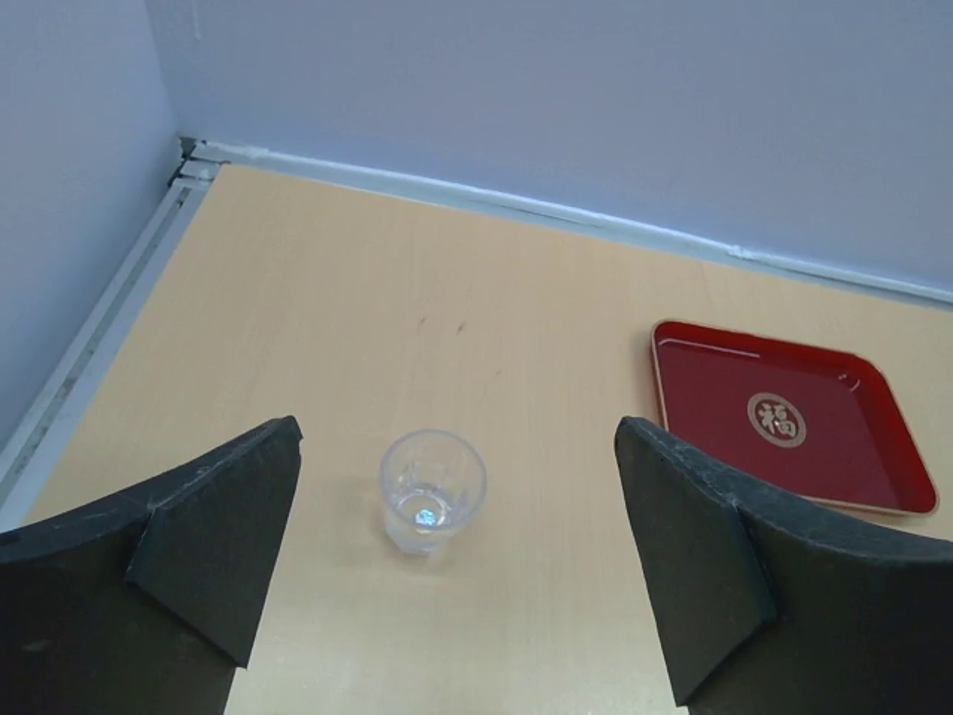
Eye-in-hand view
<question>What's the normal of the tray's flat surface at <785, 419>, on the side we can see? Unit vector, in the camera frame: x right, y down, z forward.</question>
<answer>[0.19, -0.60, -0.78]</answer>
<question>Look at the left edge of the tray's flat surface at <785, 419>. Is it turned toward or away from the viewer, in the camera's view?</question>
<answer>toward</answer>
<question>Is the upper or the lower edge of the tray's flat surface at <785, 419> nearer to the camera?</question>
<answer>lower</answer>
